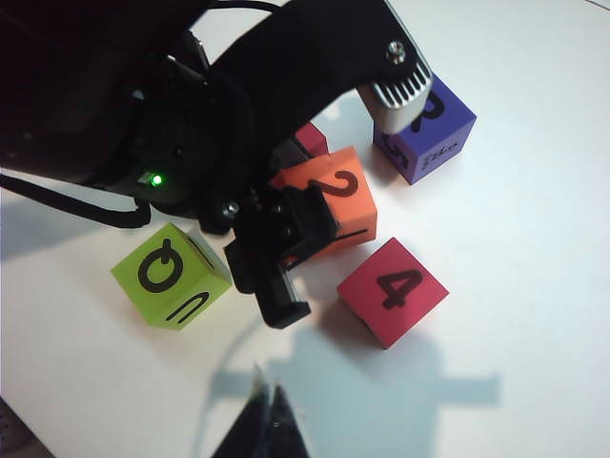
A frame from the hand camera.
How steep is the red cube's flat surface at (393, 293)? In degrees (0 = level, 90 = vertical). 1 degree
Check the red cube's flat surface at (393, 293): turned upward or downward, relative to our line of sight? upward
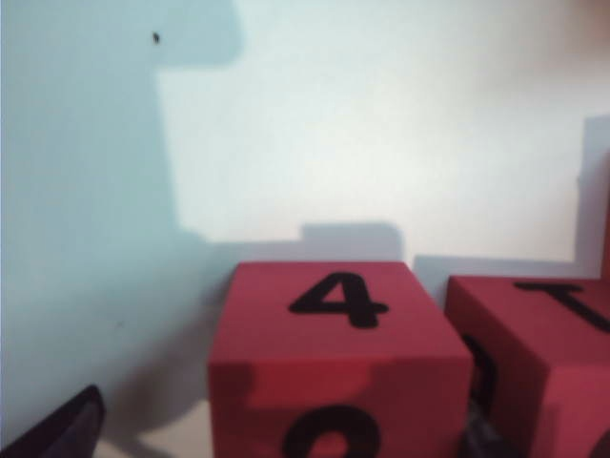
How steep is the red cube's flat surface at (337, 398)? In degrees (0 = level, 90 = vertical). 2 degrees
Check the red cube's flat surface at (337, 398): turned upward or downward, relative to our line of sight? downward
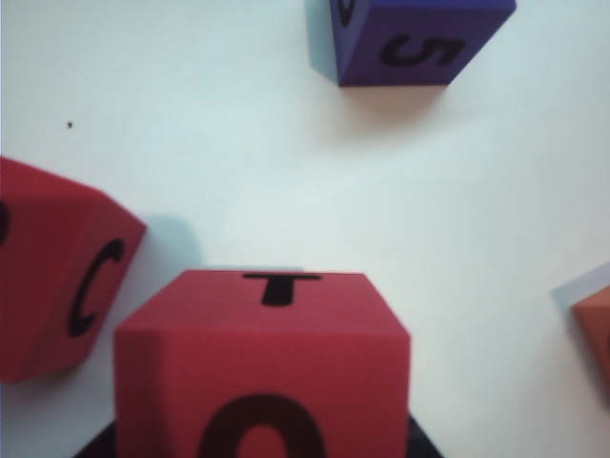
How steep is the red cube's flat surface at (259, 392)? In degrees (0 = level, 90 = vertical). 15 degrees
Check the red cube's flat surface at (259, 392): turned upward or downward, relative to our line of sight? downward
